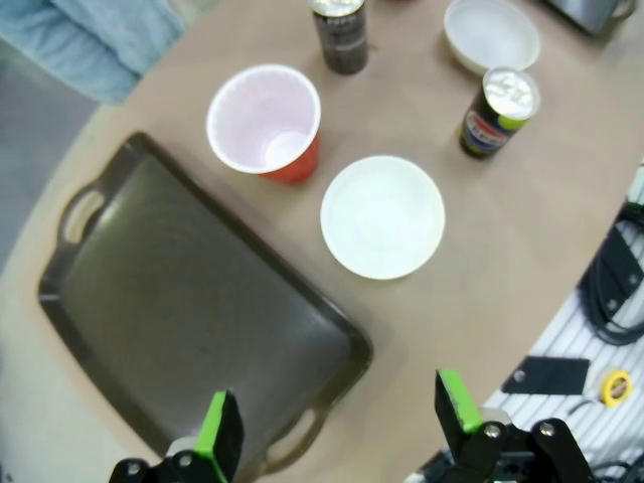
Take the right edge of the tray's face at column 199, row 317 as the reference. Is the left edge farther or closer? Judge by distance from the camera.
Farther.
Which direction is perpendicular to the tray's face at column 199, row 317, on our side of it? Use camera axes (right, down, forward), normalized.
[-0.13, -0.09, -0.99]
